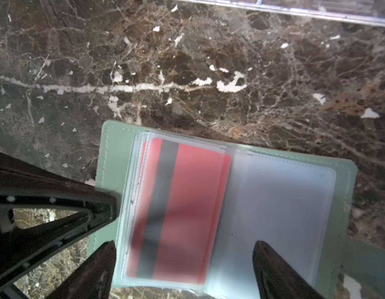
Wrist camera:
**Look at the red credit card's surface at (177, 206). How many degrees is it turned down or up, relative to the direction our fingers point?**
Up by 25°

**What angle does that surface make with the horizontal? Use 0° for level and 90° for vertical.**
19°

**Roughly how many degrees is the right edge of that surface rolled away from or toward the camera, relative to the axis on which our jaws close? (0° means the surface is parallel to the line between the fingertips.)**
Away from the camera by 3°

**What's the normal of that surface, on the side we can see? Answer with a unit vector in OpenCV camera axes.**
x=0.11, y=0.00, z=-0.99

